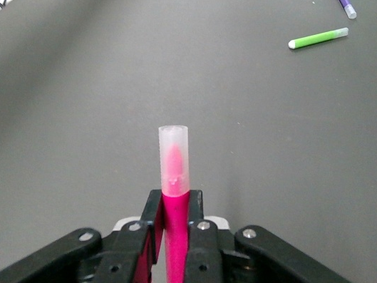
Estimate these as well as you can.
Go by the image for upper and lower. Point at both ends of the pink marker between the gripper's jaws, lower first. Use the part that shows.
(x=177, y=282) and (x=174, y=125)
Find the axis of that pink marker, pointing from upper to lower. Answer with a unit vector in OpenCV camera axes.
x=0.01, y=0.96, z=0.27
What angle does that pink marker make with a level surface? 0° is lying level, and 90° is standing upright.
50 deg
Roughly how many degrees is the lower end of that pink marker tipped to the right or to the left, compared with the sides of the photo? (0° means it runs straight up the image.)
1 deg right
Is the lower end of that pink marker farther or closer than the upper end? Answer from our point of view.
farther
